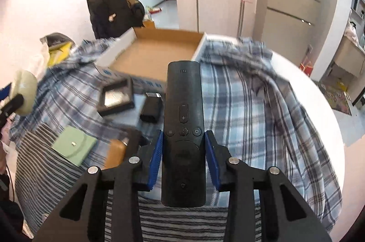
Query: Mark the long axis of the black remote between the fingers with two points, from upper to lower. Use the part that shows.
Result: [183, 60] and [182, 207]
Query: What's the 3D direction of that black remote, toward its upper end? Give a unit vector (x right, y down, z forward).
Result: (0.01, -0.93, 0.36)
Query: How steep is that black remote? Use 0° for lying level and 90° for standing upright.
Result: 8 deg.
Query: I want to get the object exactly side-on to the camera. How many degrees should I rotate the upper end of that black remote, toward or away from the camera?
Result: Turn it 21 deg toward the camera.
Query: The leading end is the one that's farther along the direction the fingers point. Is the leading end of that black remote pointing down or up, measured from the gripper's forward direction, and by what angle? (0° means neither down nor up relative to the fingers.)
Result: 44 deg up.
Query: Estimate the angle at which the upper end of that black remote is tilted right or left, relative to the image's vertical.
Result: 0 deg.
